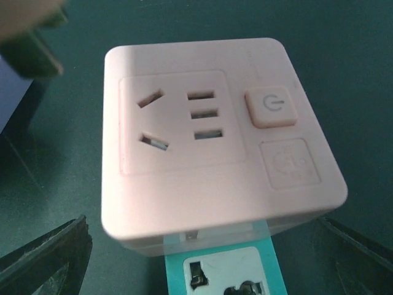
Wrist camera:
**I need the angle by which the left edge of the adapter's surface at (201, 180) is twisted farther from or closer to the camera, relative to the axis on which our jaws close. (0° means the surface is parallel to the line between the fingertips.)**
4 degrees closer.

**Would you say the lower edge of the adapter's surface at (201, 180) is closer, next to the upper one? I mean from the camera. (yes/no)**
Yes.

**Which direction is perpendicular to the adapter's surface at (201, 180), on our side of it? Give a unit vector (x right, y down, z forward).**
(0.06, -0.45, -0.89)

